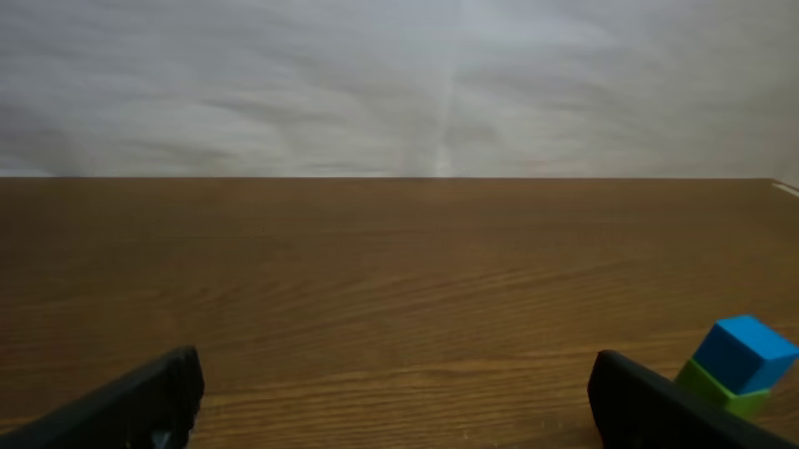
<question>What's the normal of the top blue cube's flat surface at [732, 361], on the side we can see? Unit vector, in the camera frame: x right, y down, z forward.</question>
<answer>[-0.94, 0.09, -0.34]</answer>
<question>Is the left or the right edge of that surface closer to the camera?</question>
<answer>right</answer>
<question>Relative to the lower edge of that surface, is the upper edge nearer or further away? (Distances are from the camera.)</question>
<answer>nearer</answer>
